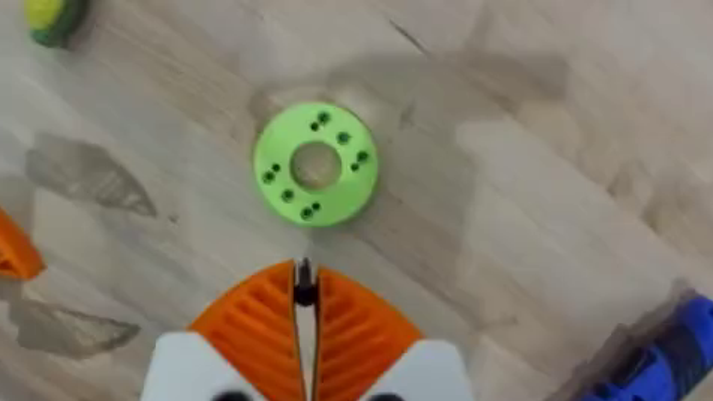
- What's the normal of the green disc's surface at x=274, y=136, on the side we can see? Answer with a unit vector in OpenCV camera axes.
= [0.04, 0.24, -0.97]
